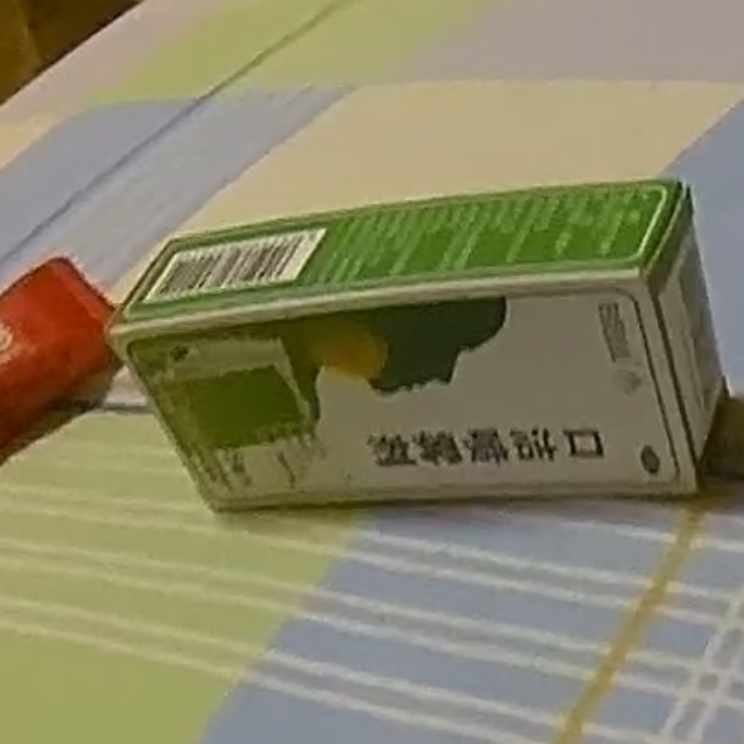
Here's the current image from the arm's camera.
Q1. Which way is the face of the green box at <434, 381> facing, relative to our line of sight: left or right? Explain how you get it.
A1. Normal (right, down, forward): x=-0.32, y=0.61, z=-0.72
Result: left

